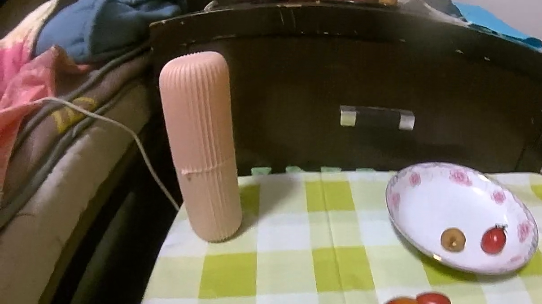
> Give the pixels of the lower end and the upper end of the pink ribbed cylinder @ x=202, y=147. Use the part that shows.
x=219, y=241 and x=193, y=53
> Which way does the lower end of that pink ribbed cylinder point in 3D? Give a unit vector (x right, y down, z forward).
[0.03, 0.88, 0.48]
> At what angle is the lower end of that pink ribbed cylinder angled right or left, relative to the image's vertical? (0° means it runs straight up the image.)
right by 8 deg
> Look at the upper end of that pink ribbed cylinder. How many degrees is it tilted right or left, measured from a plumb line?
right by 1 deg
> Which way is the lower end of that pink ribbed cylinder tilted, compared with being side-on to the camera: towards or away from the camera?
away
